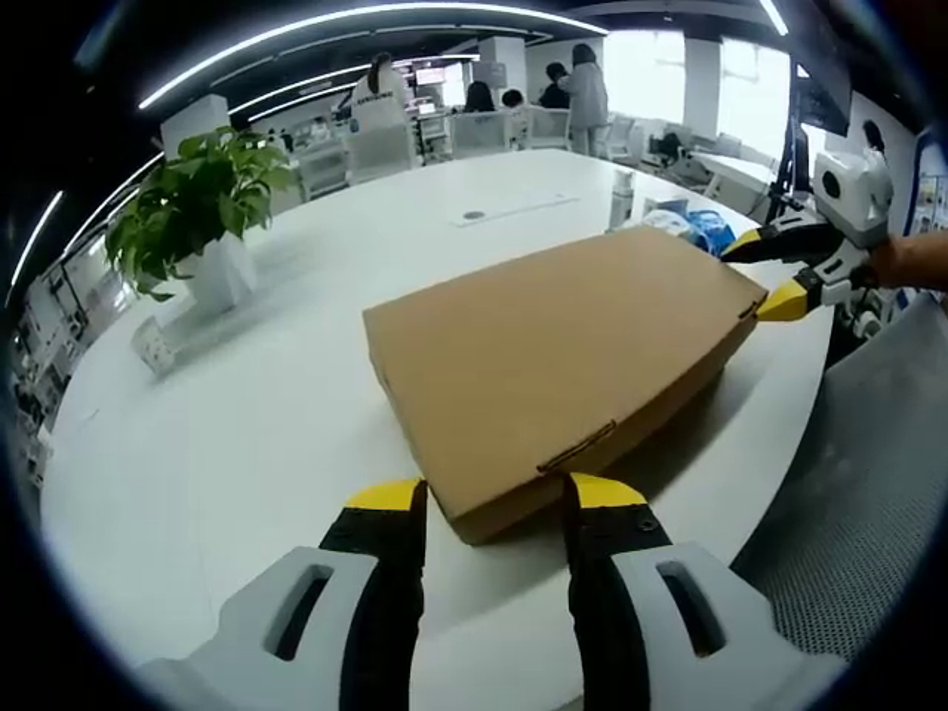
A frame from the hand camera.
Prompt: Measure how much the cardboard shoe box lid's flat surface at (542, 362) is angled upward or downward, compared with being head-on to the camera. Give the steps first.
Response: Normal (right, down, forward): (-0.08, -0.68, -0.73)
Result: 42 degrees upward

